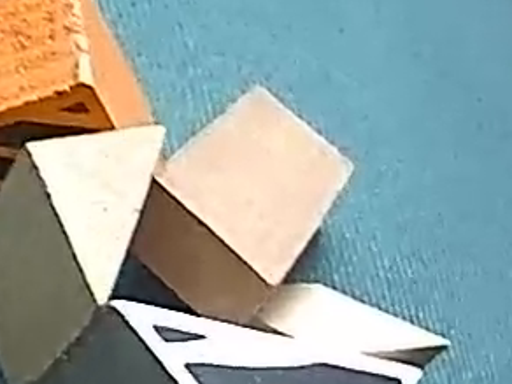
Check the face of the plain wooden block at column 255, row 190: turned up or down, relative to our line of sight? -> up
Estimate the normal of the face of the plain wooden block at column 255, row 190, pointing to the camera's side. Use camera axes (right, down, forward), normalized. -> (0.61, -0.66, -0.44)
